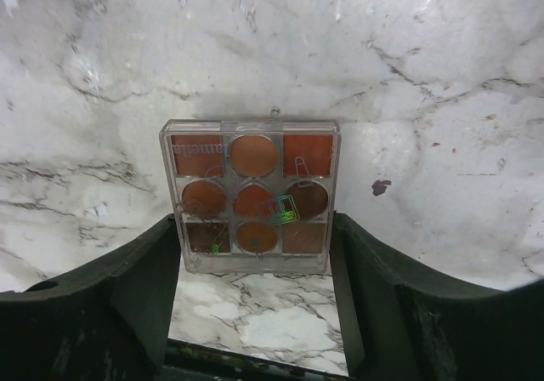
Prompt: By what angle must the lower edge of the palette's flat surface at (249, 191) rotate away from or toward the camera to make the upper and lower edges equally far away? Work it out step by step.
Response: Normal (right, down, forward): x=0.03, y=0.44, z=-0.90
Result: turn it 27° toward the camera

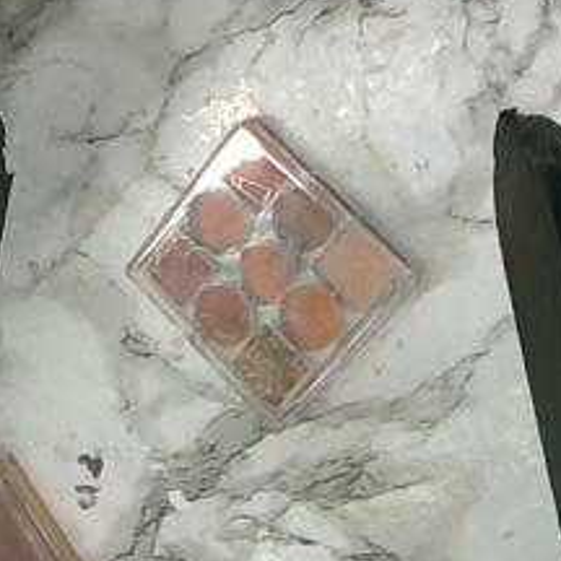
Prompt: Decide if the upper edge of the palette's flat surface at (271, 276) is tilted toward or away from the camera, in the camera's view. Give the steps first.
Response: Normal (right, down, forward): x=-0.39, y=0.23, z=-0.89
Result: toward

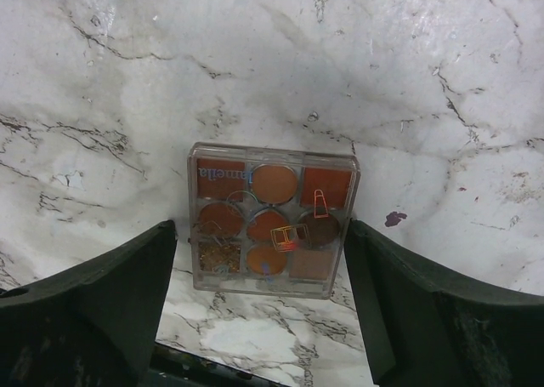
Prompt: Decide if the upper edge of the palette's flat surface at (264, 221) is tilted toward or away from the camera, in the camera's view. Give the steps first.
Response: Normal (right, down, forward): x=-0.02, y=0.52, z=-0.85
Result: toward

